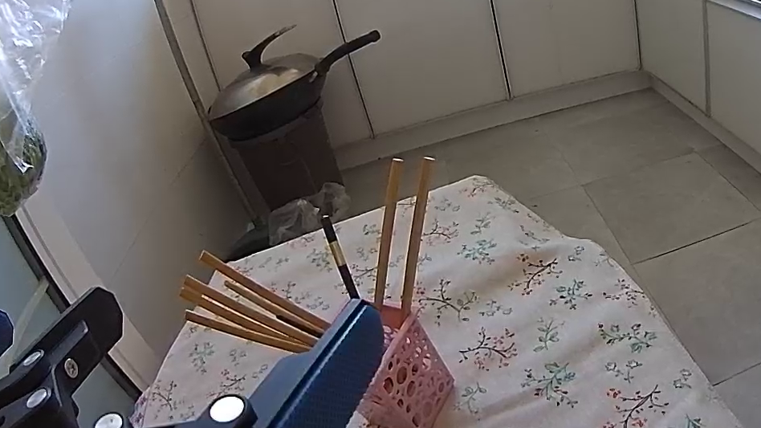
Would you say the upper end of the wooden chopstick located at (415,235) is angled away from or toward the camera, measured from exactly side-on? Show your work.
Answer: Ends: upper (429,156); lower (405,313)
Axis, lower to upper (right, down, forward): x=0.13, y=-0.93, z=-0.34
Result: Toward
